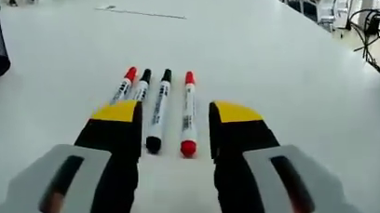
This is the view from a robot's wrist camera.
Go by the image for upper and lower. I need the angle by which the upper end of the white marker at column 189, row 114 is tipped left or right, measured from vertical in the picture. right by 2°
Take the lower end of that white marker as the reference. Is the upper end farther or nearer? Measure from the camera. farther
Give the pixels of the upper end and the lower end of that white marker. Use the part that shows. column 190, row 72 and column 187, row 156
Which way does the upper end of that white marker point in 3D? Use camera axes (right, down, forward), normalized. x=0.01, y=-0.69, z=0.73
